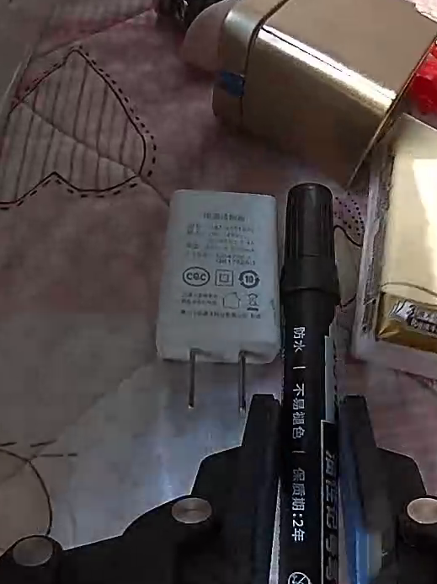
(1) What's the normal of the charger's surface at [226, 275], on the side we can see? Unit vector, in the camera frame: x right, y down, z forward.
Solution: (0.04, -0.35, -0.94)
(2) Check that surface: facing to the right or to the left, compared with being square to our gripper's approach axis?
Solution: Right.
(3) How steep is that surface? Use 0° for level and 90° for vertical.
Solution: 6 degrees.
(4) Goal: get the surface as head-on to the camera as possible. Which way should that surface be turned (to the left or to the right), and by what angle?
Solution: Turn it 4 degrees left.
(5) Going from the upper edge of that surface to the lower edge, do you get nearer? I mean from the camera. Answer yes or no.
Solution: Yes.
